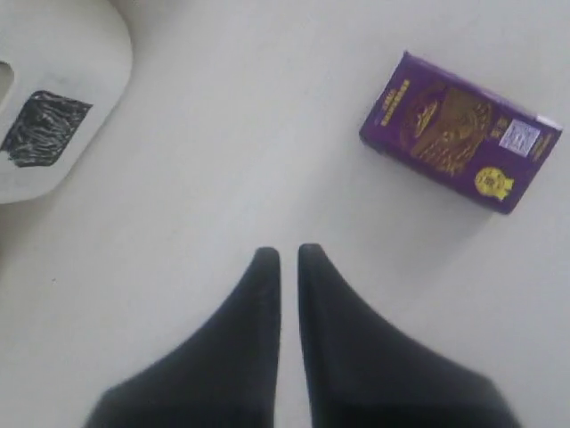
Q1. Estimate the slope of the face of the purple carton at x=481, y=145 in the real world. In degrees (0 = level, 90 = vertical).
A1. 6 degrees.

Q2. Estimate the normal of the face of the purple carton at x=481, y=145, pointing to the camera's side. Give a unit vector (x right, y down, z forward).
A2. [-0.20, 0.10, -0.97]

